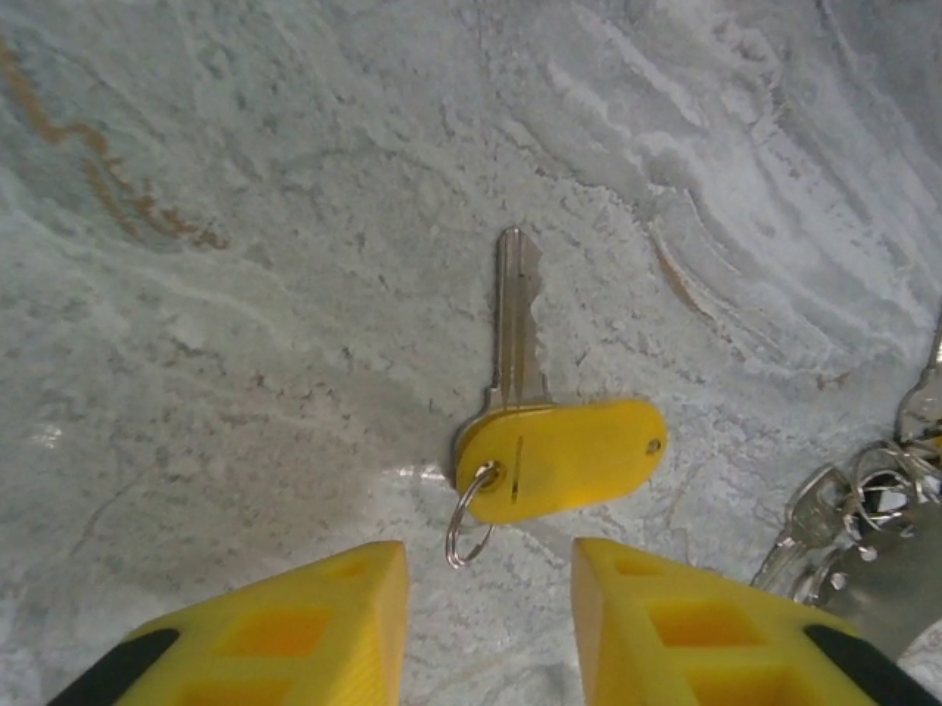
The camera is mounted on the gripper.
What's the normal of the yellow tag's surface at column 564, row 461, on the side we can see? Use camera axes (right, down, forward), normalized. x=0.40, y=0.24, z=-0.88
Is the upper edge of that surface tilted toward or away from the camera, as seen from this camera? toward
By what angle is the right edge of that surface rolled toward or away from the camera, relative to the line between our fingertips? 25° away
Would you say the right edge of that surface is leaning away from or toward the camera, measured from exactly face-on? away
